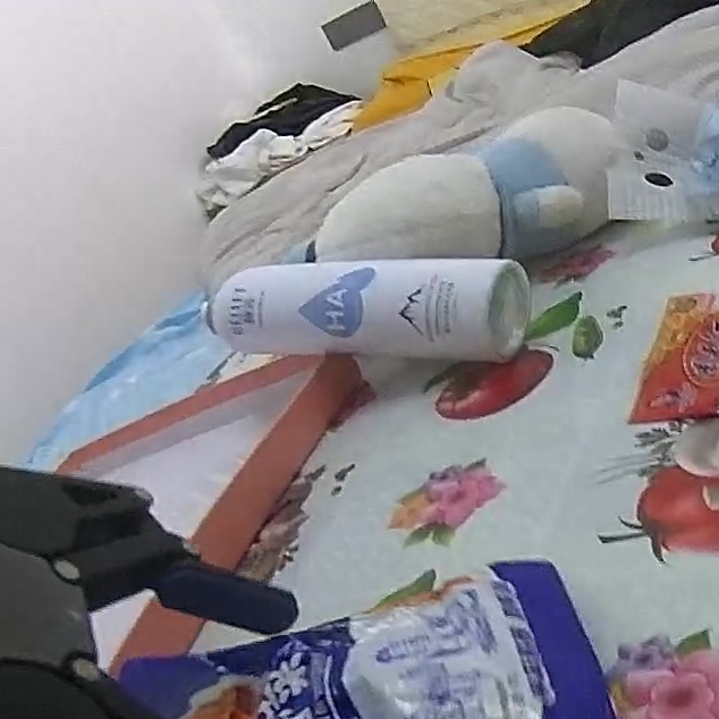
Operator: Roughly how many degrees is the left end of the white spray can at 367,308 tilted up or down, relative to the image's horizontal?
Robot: 0°.
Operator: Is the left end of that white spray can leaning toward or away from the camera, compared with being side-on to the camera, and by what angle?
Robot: Away by 36°.
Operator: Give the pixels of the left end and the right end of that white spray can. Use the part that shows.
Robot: 207,314 and 528,313
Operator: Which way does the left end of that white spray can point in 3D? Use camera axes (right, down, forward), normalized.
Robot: [-0.82, -0.05, 0.57]
